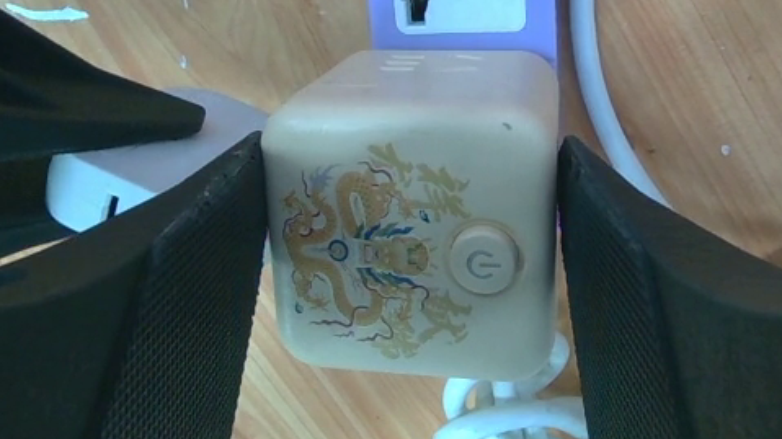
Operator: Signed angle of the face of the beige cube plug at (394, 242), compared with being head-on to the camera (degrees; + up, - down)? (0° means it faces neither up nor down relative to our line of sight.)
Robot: -28
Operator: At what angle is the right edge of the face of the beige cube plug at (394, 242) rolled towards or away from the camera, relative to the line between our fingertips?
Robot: Towards the camera by 11 degrees
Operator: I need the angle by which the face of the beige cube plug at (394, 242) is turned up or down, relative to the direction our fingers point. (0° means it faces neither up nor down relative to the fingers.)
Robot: Up by 37 degrees
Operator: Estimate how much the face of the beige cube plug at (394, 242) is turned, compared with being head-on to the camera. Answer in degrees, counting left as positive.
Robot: 17
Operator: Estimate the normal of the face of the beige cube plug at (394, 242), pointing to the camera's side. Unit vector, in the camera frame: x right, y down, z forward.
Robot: [-0.26, 0.43, -0.87]
